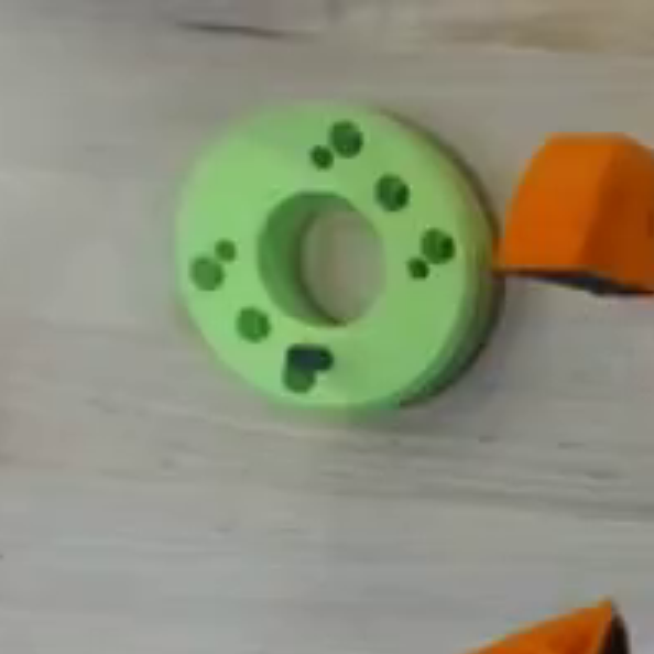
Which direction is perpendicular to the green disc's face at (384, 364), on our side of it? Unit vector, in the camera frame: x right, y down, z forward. [-0.46, -0.01, -0.89]
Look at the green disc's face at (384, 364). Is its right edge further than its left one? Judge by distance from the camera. Nope.
